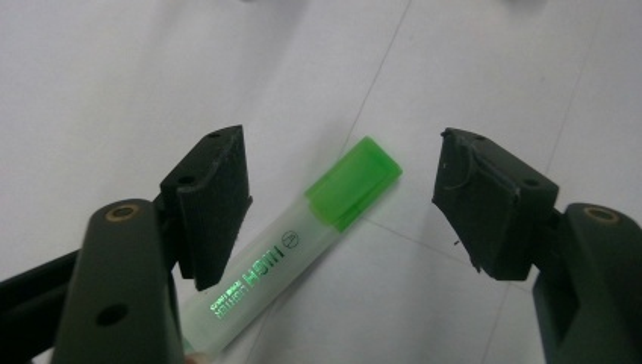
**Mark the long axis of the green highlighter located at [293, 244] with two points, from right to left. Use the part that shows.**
[386, 152] and [184, 350]

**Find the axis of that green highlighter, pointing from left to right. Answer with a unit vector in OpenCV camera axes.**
[0.72, -0.69, 0.11]

